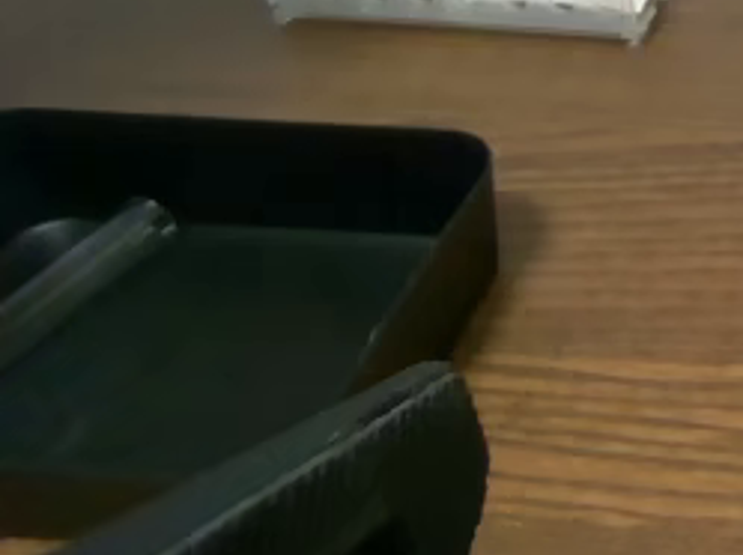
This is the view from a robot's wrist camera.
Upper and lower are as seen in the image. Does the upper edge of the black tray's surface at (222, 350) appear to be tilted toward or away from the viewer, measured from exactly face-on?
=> away from the viewer
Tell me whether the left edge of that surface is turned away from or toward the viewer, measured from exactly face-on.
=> away from the viewer
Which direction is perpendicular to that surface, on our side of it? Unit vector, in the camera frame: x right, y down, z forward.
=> [-0.30, -0.71, -0.63]
